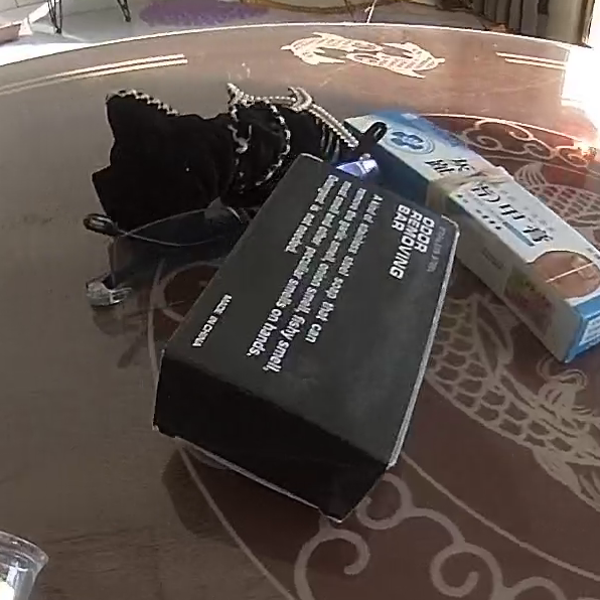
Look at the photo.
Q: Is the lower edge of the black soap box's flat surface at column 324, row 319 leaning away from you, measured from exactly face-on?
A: no
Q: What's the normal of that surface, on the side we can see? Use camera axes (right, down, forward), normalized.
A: [0.27, -0.66, -0.70]
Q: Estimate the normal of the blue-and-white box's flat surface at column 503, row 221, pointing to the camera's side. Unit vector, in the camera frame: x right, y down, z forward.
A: [0.07, -0.74, -0.67]
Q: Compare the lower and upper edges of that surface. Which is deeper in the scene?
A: upper
